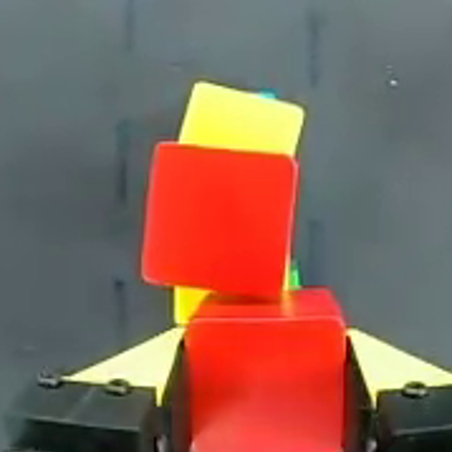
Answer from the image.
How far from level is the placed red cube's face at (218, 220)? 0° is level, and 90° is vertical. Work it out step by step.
Normal (right, down, forward): (-0.04, 0.05, -1.00)
Up: (-0.08, 0.07, -0.99)
Result: 2°

